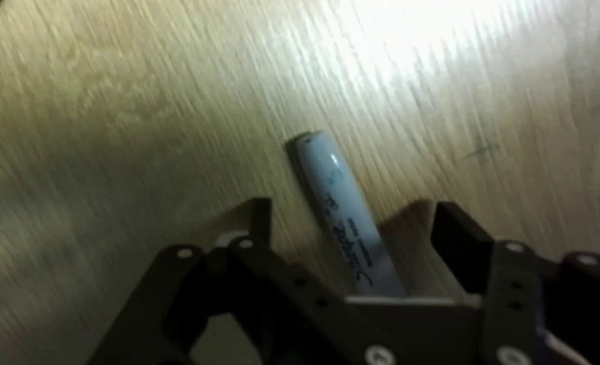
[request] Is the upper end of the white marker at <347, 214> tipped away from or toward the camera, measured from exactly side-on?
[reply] Toward the camera.
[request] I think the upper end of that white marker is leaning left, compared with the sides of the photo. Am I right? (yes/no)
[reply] Yes.
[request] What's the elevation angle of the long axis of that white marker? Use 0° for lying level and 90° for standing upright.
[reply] 0 degrees.
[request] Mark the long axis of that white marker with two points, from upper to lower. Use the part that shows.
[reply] <308, 133> and <388, 303>
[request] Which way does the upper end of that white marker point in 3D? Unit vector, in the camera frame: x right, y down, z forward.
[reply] (-0.43, -0.87, -0.25)
